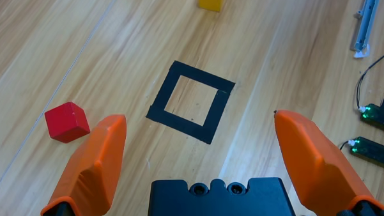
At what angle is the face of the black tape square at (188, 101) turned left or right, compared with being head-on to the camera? 4 degrees left
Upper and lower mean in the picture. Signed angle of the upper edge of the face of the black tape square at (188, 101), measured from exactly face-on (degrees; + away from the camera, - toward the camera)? 20
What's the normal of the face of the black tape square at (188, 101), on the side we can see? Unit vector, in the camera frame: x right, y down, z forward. (-0.05, -0.32, -0.95)
